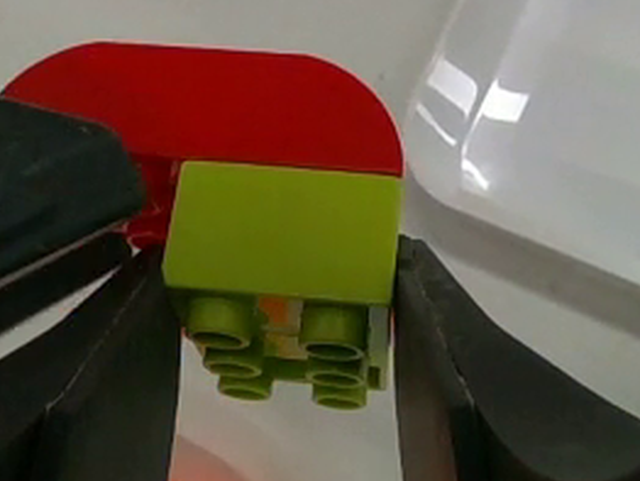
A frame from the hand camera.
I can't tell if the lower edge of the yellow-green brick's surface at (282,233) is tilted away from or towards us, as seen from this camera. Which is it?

towards

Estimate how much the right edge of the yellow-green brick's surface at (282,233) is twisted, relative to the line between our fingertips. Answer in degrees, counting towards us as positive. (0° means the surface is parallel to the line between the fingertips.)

2

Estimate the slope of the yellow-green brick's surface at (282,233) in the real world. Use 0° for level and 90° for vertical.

22 degrees

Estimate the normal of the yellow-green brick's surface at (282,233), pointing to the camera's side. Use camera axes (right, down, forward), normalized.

x=-0.05, y=-0.34, z=-0.94

